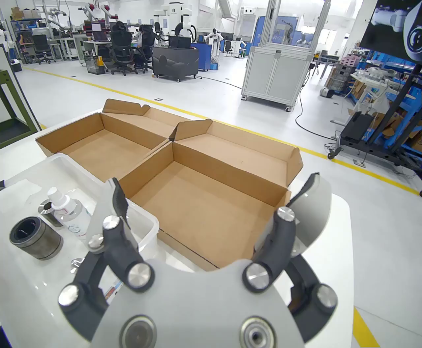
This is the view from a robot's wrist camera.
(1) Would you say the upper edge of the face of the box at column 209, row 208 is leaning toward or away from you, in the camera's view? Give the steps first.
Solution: Normal (right, down, forward): [0.08, -0.69, -0.72]
Result: away
